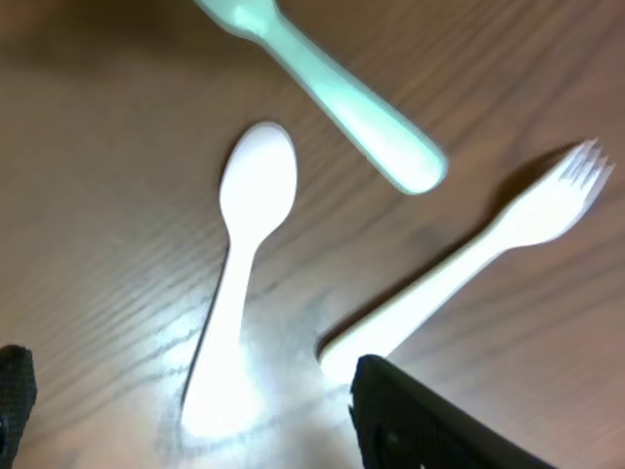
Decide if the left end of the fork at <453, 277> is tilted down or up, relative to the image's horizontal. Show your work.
Ends: left <324, 372>; right <620, 155>
Result: down
